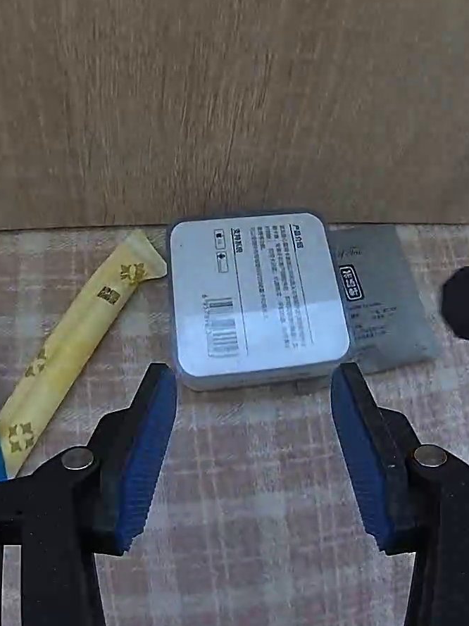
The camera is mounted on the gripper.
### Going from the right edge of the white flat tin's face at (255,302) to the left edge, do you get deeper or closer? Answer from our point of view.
Closer

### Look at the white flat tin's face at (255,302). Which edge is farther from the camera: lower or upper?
Upper

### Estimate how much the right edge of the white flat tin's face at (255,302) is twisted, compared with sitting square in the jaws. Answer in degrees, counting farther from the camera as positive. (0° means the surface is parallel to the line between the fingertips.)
7

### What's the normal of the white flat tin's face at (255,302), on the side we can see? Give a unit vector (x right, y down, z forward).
[0.09, -0.33, -0.94]

